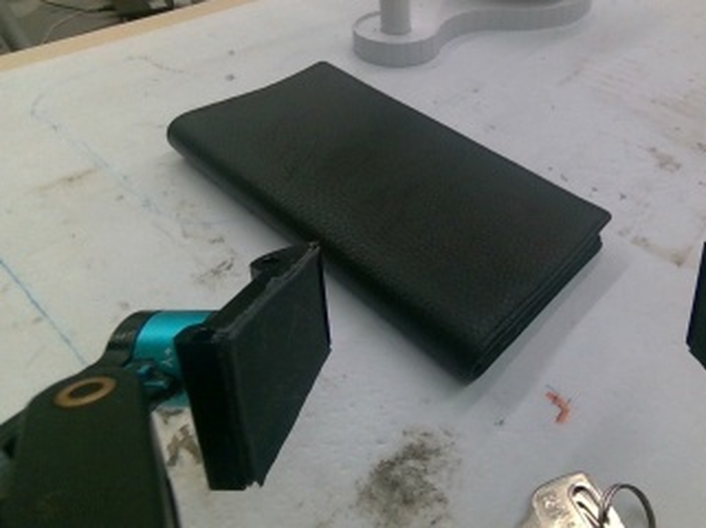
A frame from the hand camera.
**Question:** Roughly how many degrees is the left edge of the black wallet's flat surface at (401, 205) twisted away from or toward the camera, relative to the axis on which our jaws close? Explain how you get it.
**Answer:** Normal (right, down, forward): [-0.10, -0.67, -0.74]
Line between the fingertips: [0.97, 0.01, -0.23]
Result: 4° toward.

